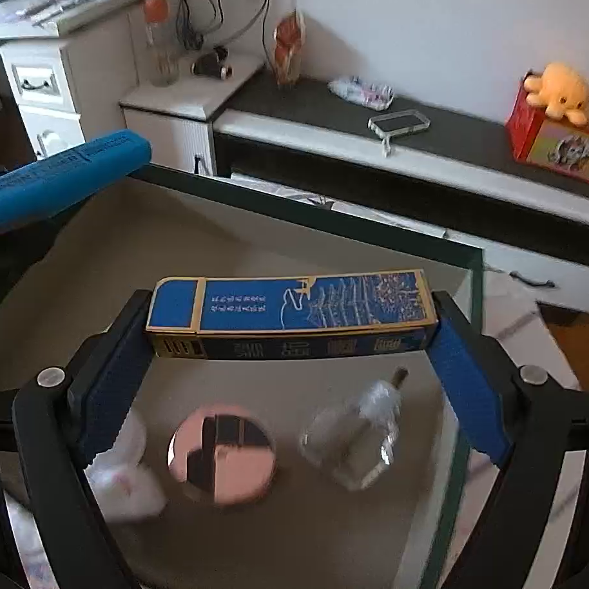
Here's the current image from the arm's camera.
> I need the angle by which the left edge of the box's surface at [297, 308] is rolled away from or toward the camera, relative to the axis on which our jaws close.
2 degrees away from the camera
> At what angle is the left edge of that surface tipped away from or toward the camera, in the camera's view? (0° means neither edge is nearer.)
1 degree away from the camera
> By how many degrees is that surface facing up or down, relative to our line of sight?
34 degrees up
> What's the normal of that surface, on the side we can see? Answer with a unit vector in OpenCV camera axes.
[-0.01, -0.59, -0.81]
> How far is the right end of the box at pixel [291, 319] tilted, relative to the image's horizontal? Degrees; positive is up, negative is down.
2
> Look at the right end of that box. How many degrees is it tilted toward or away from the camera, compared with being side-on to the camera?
0 degrees
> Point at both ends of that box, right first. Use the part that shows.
[435, 308] and [146, 318]
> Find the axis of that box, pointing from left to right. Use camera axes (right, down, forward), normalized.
[1.00, -0.04, 0.00]
